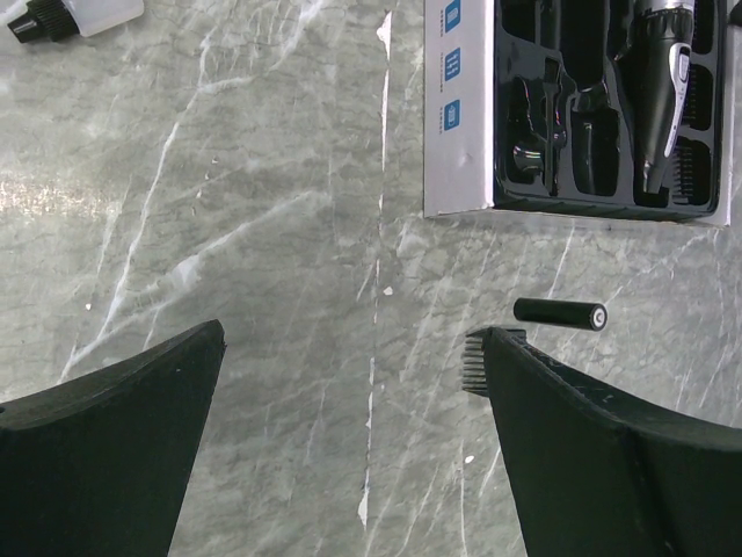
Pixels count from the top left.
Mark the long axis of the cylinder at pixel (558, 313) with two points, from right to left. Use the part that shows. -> (607, 319) and (513, 307)
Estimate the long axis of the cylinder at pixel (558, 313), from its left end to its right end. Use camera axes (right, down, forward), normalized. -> (0.46, 0.04, -0.89)
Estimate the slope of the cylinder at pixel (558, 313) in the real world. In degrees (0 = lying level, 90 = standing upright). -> 89°.
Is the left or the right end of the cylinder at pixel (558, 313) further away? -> Left.
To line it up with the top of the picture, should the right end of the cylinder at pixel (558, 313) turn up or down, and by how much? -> Turn it up by 7°.
